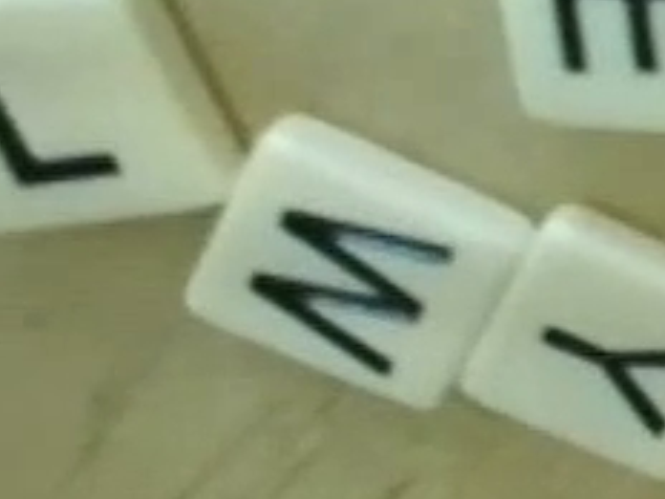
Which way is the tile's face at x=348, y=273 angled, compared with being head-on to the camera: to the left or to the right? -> left
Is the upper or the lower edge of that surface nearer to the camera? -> upper
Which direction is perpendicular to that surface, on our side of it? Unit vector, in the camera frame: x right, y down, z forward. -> (-0.42, 0.50, -0.76)
